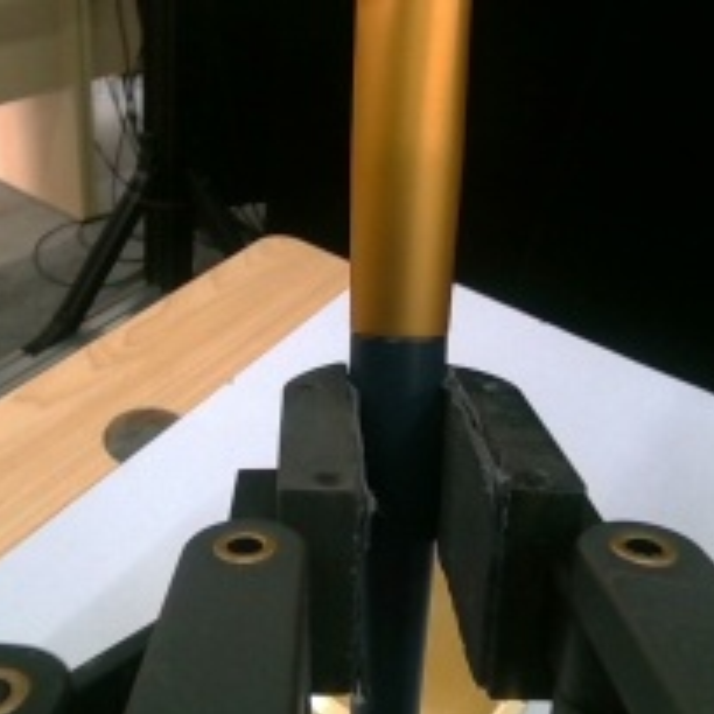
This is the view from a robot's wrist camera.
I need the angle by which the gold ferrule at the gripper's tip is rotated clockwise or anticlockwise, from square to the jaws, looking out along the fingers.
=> 0 degrees
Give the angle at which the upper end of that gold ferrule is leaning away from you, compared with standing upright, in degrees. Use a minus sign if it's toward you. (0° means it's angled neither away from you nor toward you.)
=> 20
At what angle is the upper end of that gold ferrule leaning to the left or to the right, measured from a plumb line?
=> Left by 9 degrees
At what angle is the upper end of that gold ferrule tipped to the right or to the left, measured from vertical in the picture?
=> Right by 2 degrees
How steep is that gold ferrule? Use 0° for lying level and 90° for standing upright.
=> 69 degrees
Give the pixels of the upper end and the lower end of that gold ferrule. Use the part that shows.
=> (x=415, y=1) and (x=403, y=336)
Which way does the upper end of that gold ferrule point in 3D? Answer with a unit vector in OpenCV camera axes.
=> [0.01, -0.96, -0.27]
